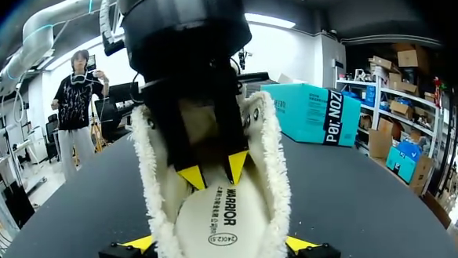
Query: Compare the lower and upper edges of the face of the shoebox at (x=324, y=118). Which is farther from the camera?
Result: the lower edge
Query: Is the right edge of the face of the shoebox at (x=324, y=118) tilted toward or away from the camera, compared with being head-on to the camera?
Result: away from the camera
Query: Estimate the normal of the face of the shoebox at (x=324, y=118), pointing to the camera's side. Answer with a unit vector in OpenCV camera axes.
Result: x=0.09, y=0.25, z=-0.97
